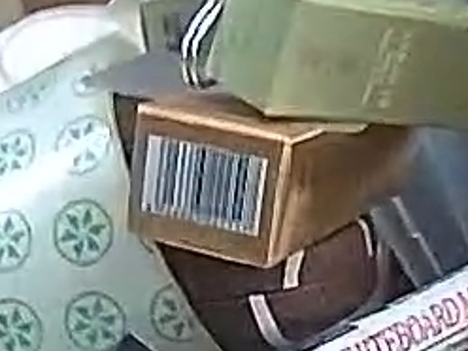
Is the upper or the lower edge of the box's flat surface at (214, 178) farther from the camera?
The lower edge.
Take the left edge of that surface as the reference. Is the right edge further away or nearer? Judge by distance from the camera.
Nearer.
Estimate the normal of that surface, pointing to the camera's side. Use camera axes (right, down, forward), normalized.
x=-0.42, y=0.15, z=-0.90
